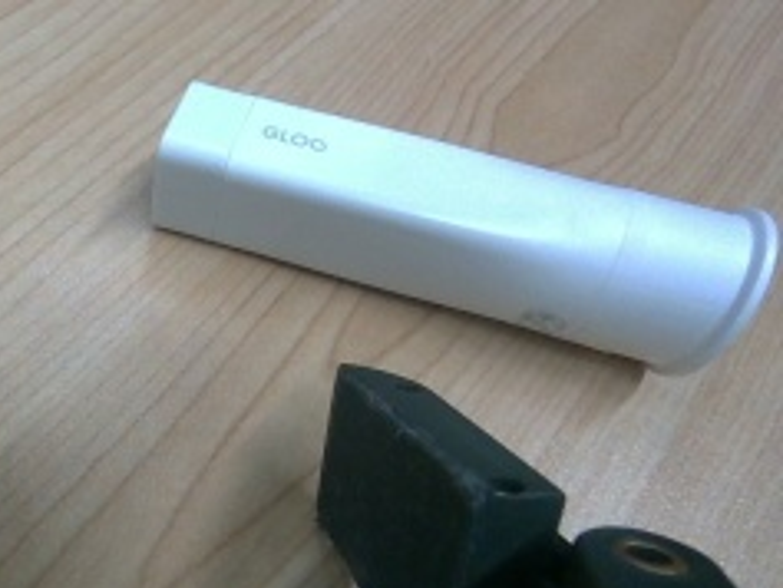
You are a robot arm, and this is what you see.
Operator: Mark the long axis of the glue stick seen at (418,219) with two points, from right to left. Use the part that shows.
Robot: (751,320) and (159,141)
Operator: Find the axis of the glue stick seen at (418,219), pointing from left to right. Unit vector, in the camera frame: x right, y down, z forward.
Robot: (0.93, 0.35, 0.15)
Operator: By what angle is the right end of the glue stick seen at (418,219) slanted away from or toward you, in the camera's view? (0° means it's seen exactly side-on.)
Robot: away from me by 9 deg
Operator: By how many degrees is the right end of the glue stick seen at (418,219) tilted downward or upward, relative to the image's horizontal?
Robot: downward by 17 deg
